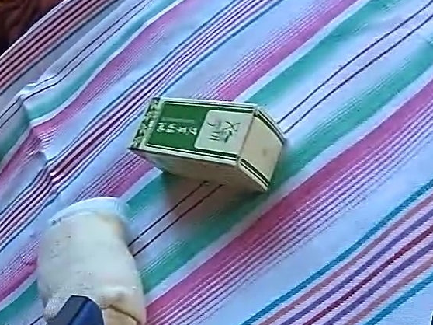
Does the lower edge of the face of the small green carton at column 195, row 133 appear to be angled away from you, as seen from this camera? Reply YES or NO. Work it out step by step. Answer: Normal (right, down, forward): x=-0.53, y=-0.40, z=-0.75
Result: NO
